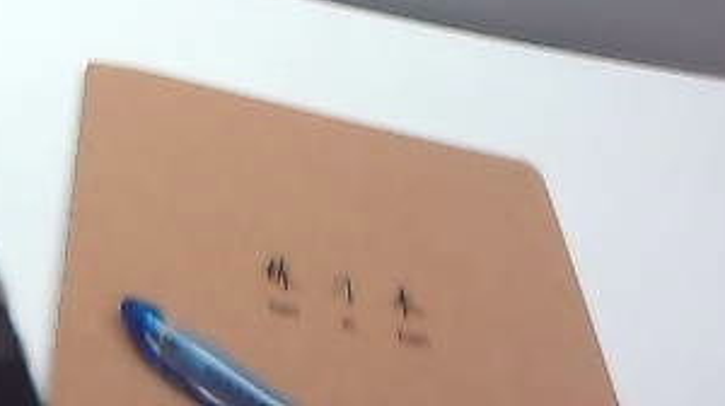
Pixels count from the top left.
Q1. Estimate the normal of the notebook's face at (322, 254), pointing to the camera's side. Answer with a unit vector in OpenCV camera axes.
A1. (0.36, -0.64, -0.68)

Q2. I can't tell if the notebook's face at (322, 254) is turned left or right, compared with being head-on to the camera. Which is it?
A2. Right.

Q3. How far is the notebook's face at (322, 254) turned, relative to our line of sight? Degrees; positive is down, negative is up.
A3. -40

